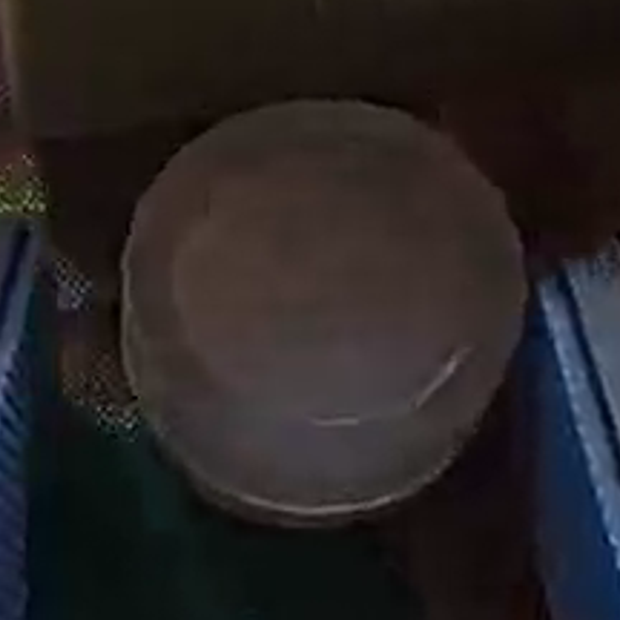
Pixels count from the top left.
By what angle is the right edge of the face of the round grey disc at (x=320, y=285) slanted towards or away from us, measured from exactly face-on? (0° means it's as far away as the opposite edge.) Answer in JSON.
{"direction": "away", "degrees": 4}
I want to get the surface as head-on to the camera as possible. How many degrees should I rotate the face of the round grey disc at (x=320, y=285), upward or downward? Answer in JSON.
{"turn": "down", "degrees": 18}
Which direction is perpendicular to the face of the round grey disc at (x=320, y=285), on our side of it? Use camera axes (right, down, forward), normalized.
[0.06, -0.29, -0.95]
